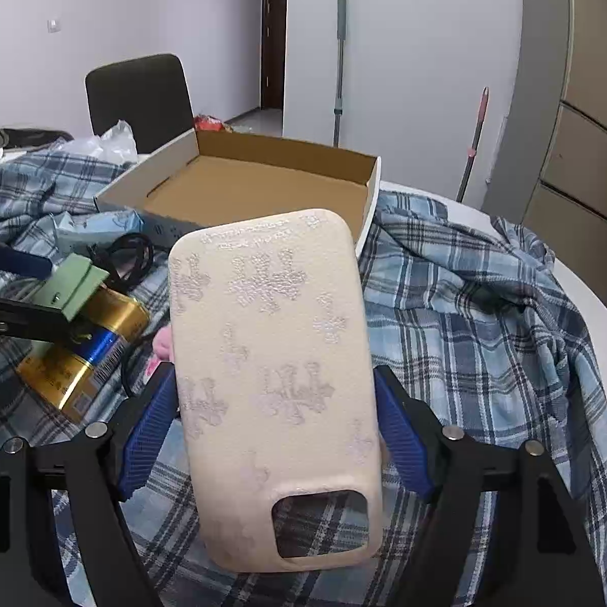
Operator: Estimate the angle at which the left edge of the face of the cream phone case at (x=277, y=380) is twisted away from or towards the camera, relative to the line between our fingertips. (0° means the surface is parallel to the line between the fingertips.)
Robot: away by 7°
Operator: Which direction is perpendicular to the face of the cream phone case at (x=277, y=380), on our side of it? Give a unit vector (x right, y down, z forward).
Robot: x=-0.02, y=-0.19, z=-0.98
